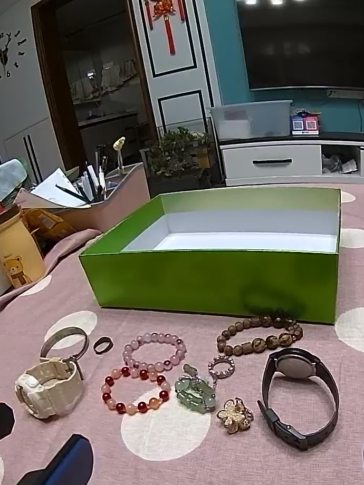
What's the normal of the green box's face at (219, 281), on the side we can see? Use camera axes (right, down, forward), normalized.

x=-0.40, y=0.44, z=-0.80

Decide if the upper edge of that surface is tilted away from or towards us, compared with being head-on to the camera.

towards

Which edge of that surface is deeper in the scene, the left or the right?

left

